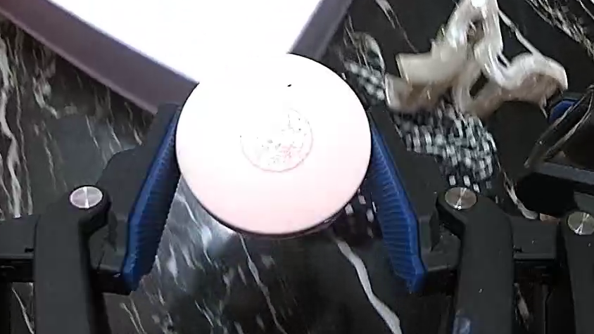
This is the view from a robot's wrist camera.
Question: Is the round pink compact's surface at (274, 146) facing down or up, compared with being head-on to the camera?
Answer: Up.

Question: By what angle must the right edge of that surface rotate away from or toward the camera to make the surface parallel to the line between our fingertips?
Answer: Turn it toward the camera by 1°.

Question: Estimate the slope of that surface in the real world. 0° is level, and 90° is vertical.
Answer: 6°.

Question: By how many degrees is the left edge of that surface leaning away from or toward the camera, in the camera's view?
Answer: Toward the camera by 2°.

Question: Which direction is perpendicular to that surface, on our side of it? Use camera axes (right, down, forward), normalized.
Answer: (0.08, -0.25, -0.96)

